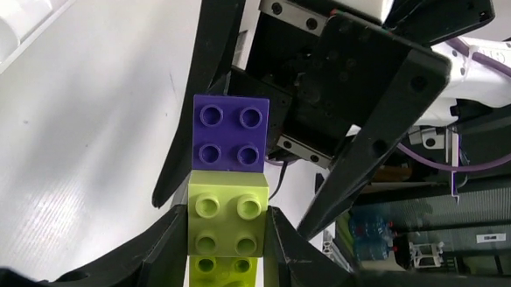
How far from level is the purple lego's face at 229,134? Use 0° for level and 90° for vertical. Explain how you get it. Normal (right, down, forward): [0.10, 0.10, -0.99]
Up: [0.87, -0.22, -0.44]
Result: 60 deg.
